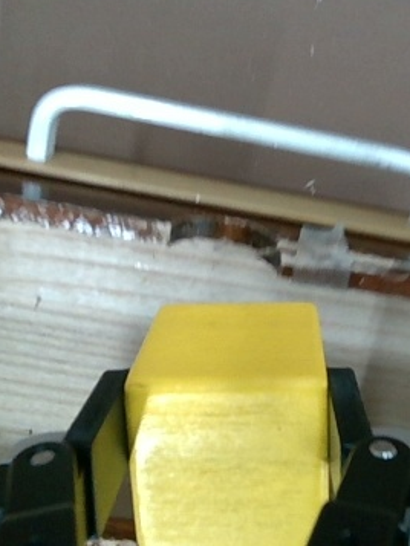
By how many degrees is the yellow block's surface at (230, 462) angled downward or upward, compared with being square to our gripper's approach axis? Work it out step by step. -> Normal (right, down, forward): [-0.11, 0.31, -0.94]
Fingers: [0.09, -0.27, 0.96]
Result: 3° down
